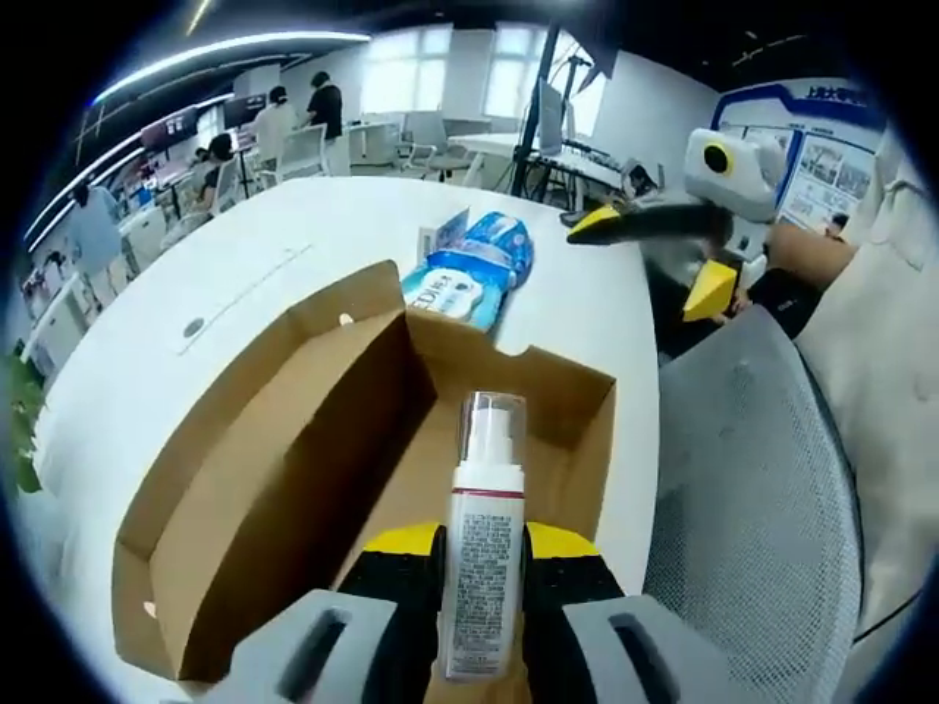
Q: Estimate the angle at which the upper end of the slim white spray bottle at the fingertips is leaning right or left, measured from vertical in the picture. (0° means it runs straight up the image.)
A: 5 degrees right.
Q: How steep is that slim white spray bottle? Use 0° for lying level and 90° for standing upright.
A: 11 degrees.
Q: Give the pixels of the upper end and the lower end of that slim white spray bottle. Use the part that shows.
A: (495, 393) and (471, 683)
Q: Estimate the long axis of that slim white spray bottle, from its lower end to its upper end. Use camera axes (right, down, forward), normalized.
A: [0.10, -0.83, 0.55]
